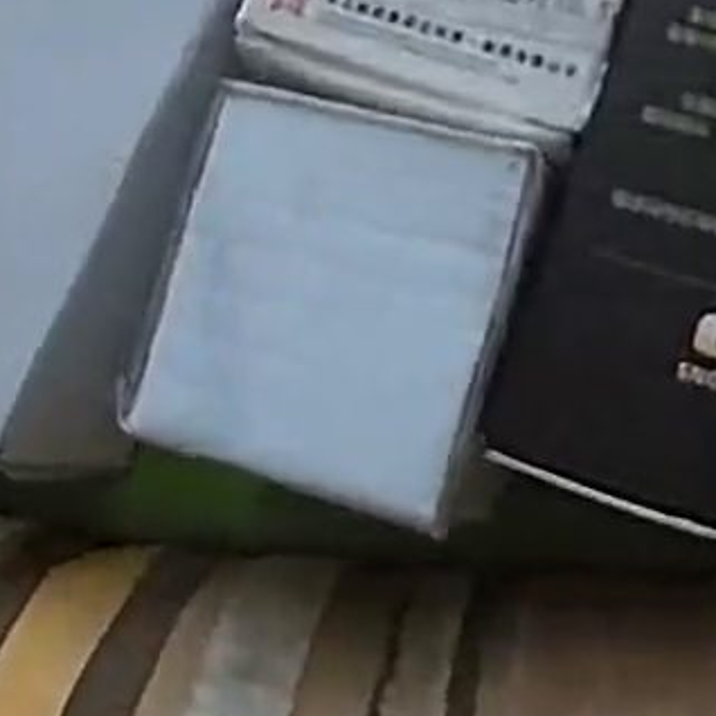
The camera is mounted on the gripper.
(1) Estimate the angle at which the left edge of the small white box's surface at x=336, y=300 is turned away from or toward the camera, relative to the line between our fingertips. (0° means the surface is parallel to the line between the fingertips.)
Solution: away by 15 deg
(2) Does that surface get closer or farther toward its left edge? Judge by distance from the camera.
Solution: farther
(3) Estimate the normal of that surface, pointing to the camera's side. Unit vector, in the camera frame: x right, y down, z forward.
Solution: [-0.25, -0.10, -0.96]
